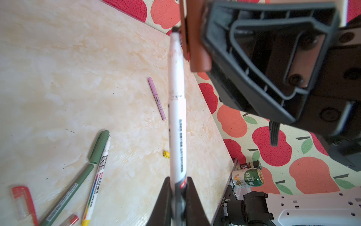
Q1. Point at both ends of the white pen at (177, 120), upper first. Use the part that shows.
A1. (174, 27) and (180, 225)

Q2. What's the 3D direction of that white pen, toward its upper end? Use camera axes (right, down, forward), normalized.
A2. (-0.02, -0.97, -0.23)

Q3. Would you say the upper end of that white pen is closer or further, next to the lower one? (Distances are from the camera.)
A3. closer

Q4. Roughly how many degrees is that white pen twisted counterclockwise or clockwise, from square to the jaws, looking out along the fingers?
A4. counterclockwise by 2°

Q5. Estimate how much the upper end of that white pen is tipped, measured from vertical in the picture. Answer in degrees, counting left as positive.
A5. 2

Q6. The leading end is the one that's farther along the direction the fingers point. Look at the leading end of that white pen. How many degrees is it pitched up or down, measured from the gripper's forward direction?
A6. up by 75°

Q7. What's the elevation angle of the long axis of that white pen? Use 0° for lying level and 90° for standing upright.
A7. 29°

